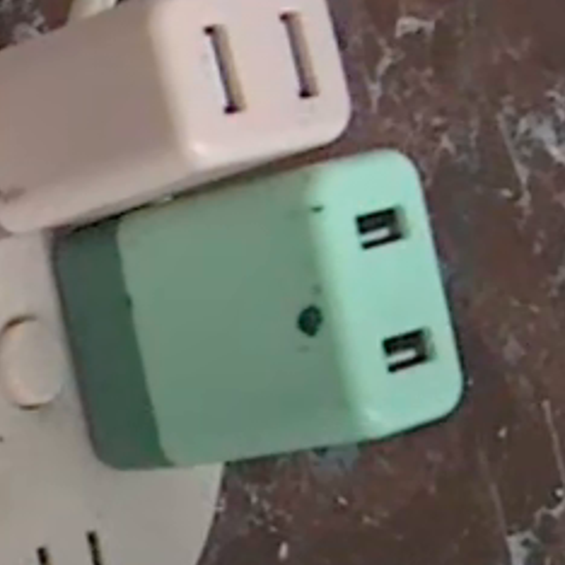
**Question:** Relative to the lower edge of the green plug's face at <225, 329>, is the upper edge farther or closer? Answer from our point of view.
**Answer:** Closer.

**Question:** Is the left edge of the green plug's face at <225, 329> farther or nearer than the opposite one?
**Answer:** Farther.

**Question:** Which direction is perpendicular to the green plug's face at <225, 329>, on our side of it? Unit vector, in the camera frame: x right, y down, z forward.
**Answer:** (-0.49, 0.20, -0.85)

